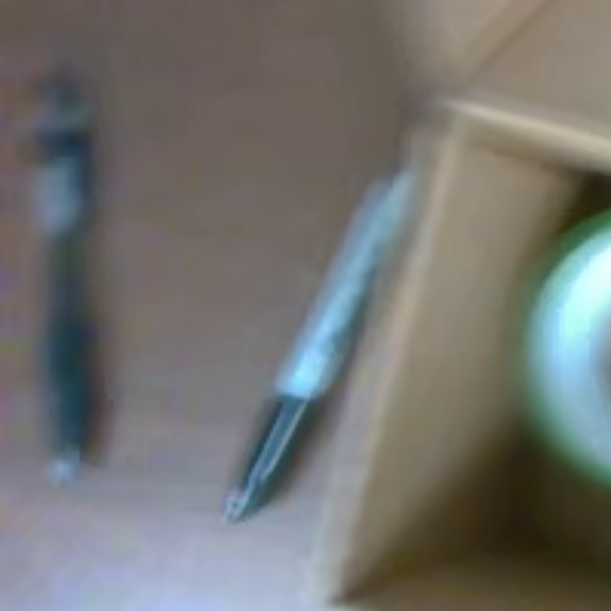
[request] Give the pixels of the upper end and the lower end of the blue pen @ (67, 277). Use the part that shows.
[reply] (59, 71) and (74, 479)
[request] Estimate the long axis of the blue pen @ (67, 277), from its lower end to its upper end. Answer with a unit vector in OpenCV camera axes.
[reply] (-0.02, -1.00, -0.01)
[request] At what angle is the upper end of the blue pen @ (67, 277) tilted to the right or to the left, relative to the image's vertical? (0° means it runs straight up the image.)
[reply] 2 degrees left
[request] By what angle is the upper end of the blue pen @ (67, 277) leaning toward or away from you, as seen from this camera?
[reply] 1 degree away
